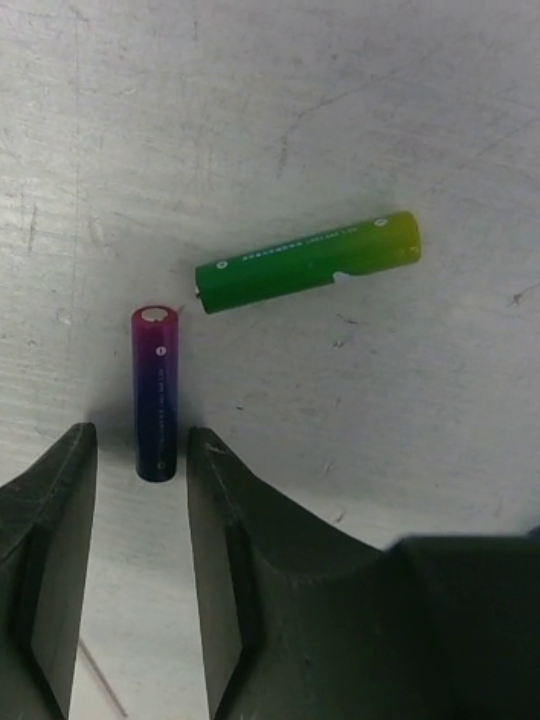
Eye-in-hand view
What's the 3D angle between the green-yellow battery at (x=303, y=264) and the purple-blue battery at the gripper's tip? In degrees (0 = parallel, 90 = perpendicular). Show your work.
Ends: left (x=198, y=292); right (x=419, y=233)
Axis, right to left (right, down, forward): x=-0.97, y=0.23, z=0.07
Other ends: upper (x=154, y=305); lower (x=156, y=481)
Other axis, lower to upper: x=0.08, y=-0.87, z=-0.48
Result: 72°
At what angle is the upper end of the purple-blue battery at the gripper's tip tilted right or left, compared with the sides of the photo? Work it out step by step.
Ends: upper (x=154, y=305); lower (x=156, y=481)
Result: left by 1°
